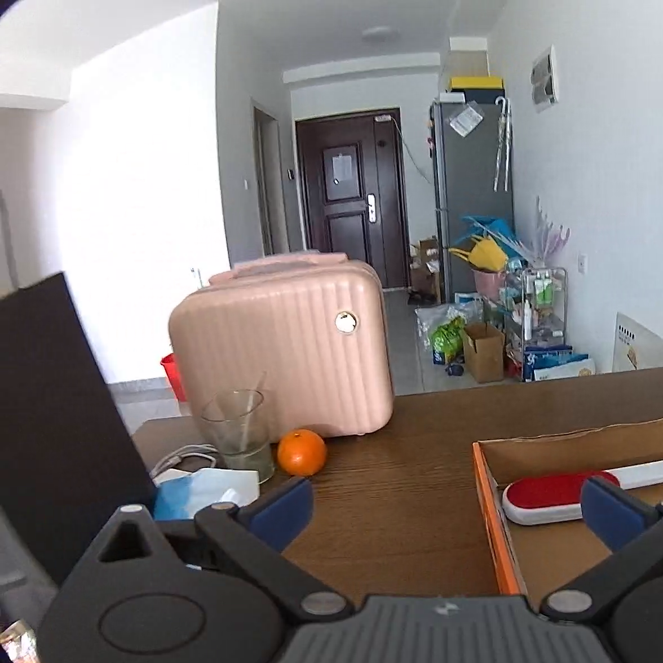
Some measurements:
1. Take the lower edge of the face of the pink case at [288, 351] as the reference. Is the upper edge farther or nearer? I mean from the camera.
nearer
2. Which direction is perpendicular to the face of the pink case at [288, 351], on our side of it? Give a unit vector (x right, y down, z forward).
x=-0.07, y=0.29, z=-0.95
